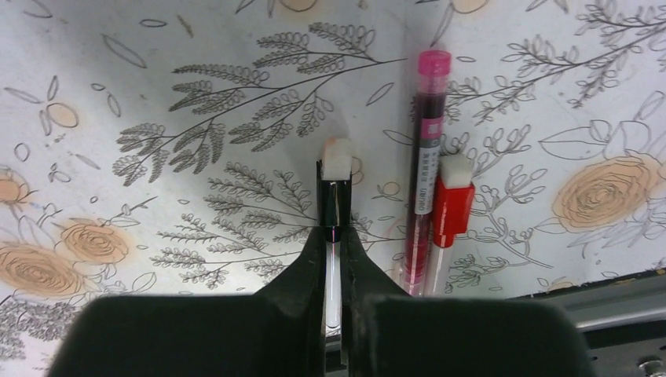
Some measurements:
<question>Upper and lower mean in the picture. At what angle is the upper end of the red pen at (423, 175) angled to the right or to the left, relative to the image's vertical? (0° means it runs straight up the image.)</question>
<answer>6 deg right</answer>
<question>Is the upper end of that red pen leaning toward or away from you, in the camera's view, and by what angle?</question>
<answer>42 deg toward</answer>
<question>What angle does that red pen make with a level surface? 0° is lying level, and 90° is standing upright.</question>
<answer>1 deg</answer>
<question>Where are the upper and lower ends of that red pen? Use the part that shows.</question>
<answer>(435, 50) and (410, 294)</answer>
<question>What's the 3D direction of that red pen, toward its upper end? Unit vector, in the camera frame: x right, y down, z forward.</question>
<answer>[-0.09, -0.78, -0.62]</answer>
